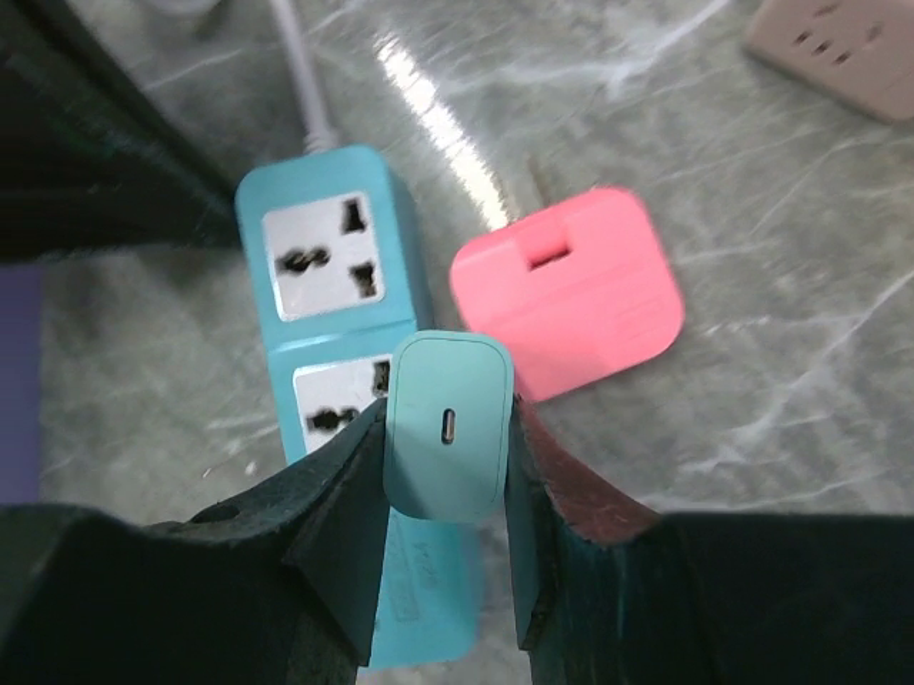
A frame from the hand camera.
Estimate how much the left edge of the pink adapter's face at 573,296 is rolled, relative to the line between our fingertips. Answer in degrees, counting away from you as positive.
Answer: 6
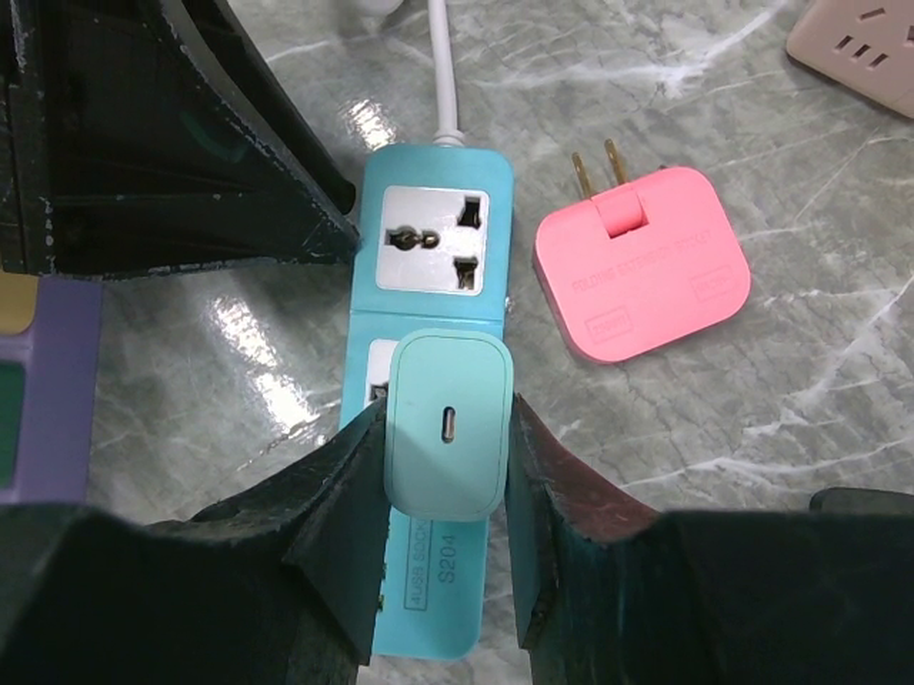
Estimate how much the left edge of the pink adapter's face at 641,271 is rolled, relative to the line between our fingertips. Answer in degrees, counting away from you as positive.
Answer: 1
